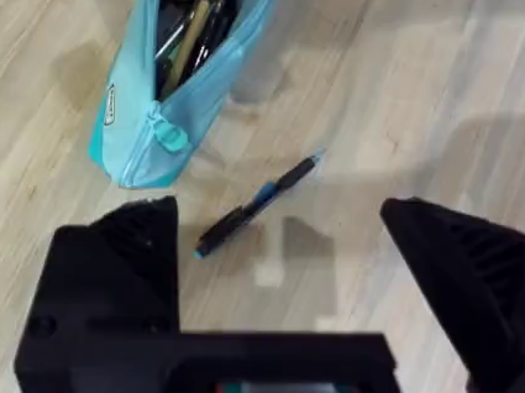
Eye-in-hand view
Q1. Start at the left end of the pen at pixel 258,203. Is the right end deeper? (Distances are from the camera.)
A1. yes

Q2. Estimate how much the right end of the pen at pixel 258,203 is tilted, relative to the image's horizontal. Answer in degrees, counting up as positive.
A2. 38

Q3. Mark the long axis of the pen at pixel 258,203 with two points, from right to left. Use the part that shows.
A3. 324,152 and 193,253

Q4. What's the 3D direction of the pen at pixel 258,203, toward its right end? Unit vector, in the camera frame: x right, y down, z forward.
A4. x=0.76, y=-0.60, z=0.25

